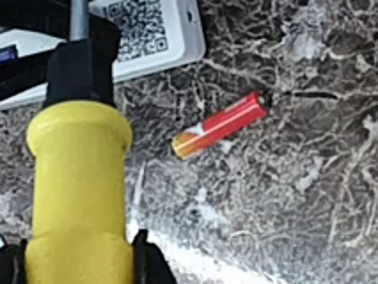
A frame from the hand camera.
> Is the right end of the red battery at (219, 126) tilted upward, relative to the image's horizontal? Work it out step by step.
Ends: right (264, 102); left (173, 150)
Result: Yes
